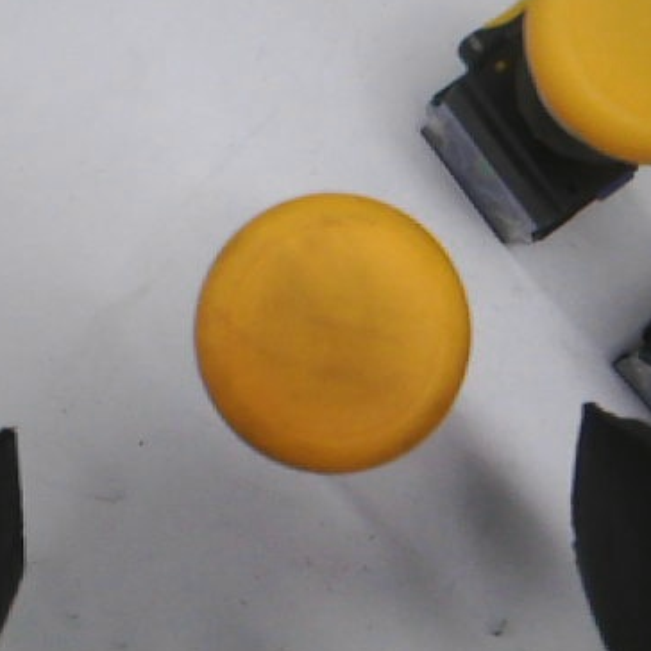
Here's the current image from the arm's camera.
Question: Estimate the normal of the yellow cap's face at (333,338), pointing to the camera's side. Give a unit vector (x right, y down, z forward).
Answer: [0.07, -0.06, -1.00]

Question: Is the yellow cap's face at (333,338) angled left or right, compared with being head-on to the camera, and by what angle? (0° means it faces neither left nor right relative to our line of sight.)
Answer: 4 degrees right

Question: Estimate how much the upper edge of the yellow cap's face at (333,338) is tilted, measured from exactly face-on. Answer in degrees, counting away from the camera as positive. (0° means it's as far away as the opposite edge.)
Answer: 3

